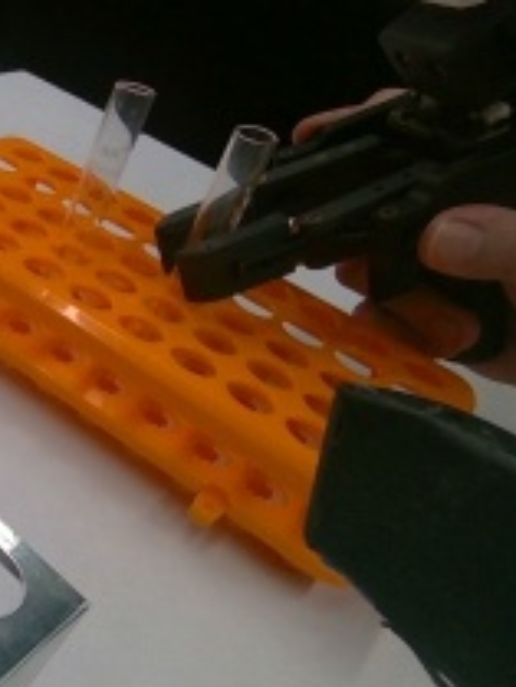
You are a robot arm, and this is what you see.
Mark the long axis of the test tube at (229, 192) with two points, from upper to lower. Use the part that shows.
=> (265, 128) and (195, 251)
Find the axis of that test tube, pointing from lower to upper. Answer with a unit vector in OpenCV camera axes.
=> x=0.45, y=-0.69, z=-0.56
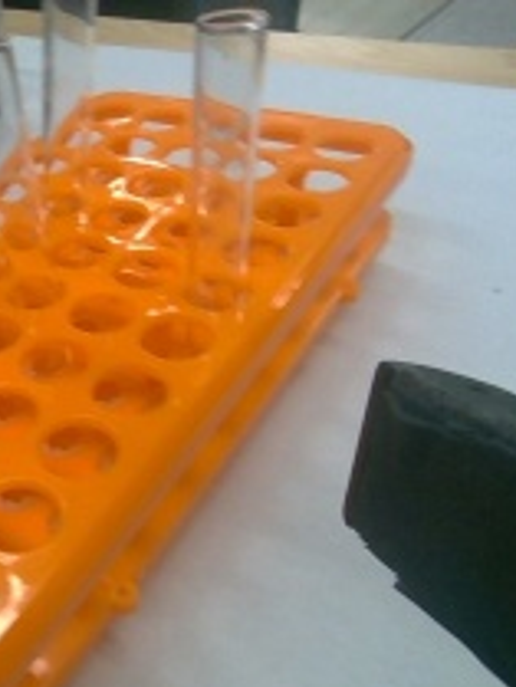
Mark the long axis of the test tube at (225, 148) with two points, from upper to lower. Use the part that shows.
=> (234, 8) and (217, 274)
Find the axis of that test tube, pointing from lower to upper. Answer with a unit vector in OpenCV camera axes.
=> x=0.08, y=-0.82, z=-0.57
